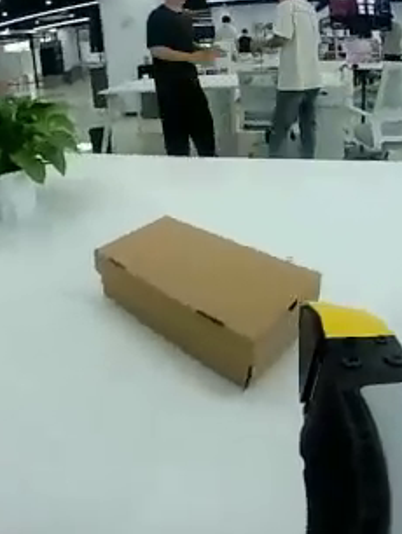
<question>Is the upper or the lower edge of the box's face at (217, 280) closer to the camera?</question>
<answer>The lower edge.</answer>
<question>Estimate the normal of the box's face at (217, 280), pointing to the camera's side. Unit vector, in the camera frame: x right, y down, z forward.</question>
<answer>(-0.02, -0.83, -0.56)</answer>
